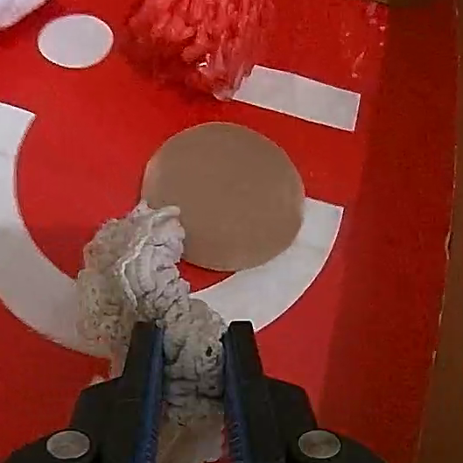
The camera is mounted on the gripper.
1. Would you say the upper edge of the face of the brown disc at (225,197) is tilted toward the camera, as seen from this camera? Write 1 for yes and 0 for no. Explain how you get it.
Normal (right, down, forward): [0.07, -0.36, -0.93]
Result: 0
